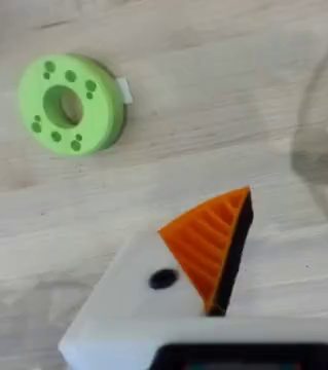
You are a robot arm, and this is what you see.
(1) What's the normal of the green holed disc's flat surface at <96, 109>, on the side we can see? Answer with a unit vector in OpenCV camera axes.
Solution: (-0.49, 0.25, -0.84)
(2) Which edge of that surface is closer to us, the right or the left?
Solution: the right edge
